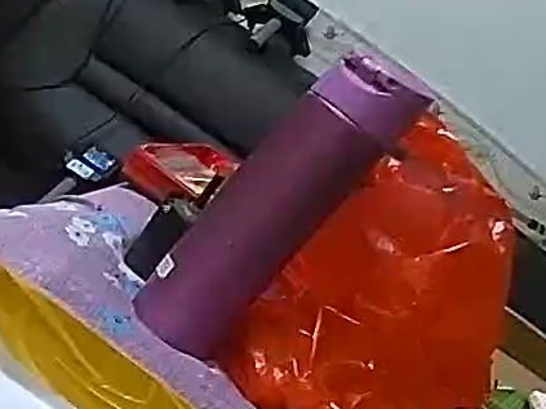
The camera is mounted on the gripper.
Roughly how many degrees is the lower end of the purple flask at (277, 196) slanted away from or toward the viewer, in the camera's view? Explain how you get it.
Ends: lower (161, 338); upper (399, 62)
Axis, upper to lower (right, down, forward): [-0.63, 0.77, 0.08]
Result: Away by 4°
